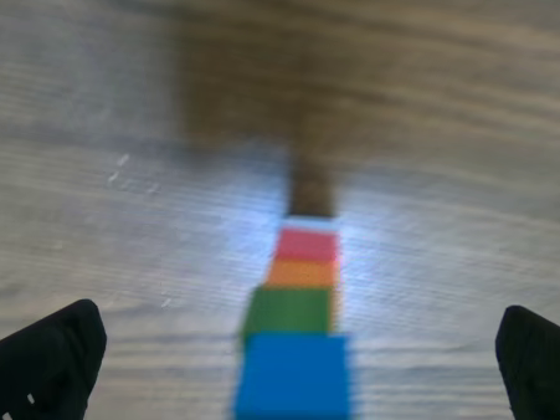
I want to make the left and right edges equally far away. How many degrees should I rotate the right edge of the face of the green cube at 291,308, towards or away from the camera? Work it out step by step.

Normal (right, down, forward): (0.00, -0.94, -0.34)
Result: Turn it 1° towards the camera.

